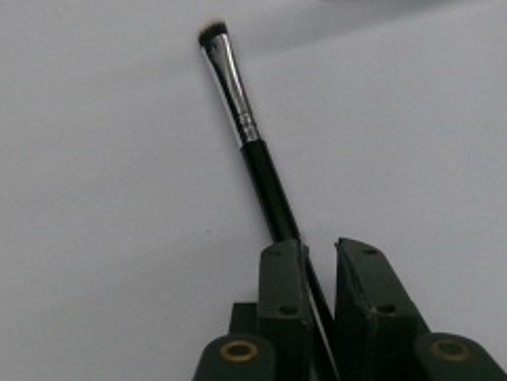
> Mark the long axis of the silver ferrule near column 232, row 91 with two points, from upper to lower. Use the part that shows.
column 213, row 37 and column 250, row 142
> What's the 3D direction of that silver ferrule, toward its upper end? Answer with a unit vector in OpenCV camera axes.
[-0.28, -0.82, 0.50]
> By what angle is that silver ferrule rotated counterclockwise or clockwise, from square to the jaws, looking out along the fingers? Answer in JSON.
{"direction": "counterclockwise", "degrees": 22}
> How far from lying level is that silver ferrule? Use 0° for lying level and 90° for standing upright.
1 deg
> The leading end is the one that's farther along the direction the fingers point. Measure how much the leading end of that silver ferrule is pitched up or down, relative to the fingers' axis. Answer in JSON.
{"direction": "up", "degrees": 49}
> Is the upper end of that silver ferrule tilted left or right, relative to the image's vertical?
left
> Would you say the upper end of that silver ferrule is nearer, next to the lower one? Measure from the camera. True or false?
false
